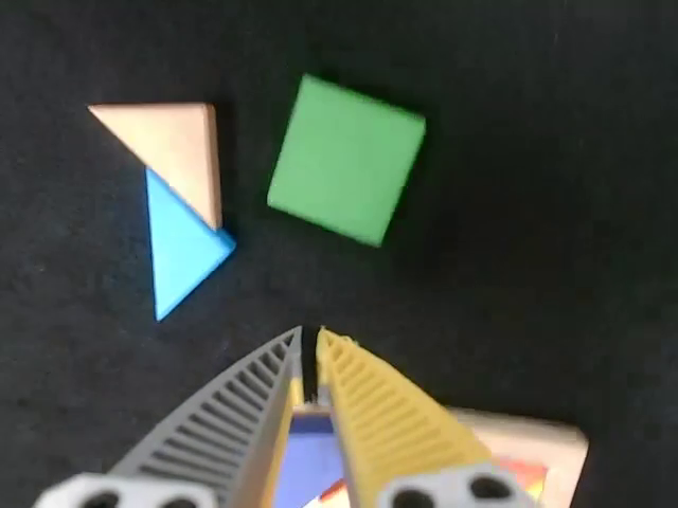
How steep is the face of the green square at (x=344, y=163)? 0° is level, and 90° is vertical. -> 3°.
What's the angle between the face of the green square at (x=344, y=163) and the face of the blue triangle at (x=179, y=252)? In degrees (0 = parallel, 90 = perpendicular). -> 2°.
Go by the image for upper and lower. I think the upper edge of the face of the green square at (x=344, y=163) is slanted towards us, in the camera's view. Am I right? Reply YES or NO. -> YES
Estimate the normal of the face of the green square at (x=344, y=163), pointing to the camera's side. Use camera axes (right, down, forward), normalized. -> x=-0.07, y=0.42, z=-0.90
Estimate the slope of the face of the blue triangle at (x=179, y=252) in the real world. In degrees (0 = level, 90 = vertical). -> 1°.
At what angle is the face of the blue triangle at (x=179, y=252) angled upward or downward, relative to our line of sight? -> 25° downward.
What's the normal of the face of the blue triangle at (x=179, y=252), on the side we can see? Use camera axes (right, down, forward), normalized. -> x=-0.04, y=0.40, z=-0.92
